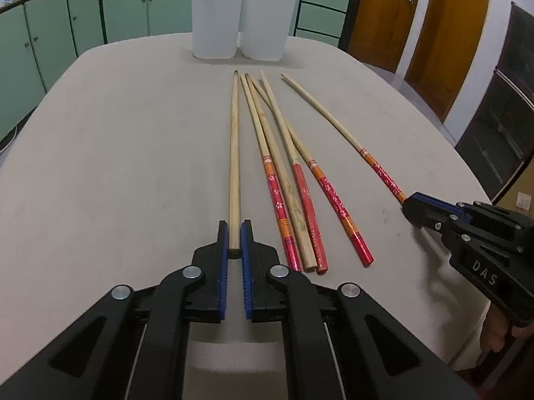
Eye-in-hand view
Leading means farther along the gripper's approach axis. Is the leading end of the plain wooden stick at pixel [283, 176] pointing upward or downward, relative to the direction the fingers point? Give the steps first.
Ends: upper [249, 83]; lower [312, 271]
Axis, lower to upper (right, down, forward): [-0.21, -0.82, 0.54]
Fingers: [-0.15, -0.39, 0.91]
Result: Up
